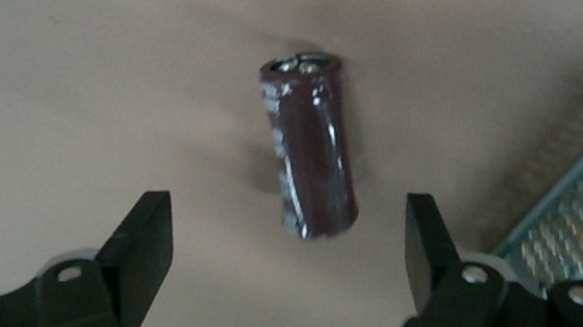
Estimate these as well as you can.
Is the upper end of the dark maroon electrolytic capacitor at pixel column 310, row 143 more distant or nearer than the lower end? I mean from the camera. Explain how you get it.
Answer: Ends: upper column 297, row 54; lower column 323, row 237
Axis, lower to upper (right, down, forward): (-0.14, -0.91, -0.38)
Result: Nearer
